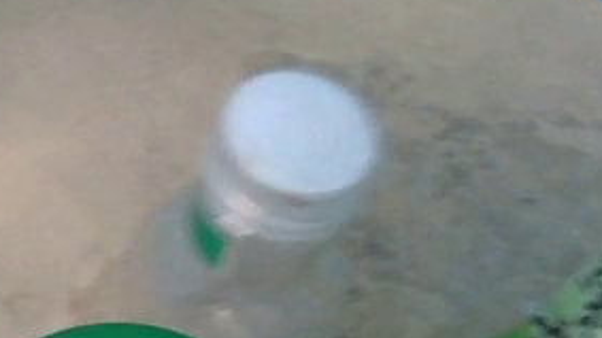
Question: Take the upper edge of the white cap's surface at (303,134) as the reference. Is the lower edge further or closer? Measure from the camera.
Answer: Closer

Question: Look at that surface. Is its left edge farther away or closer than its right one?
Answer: Closer

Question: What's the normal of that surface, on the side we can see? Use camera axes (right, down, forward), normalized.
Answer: [0.26, -0.53, -0.81]

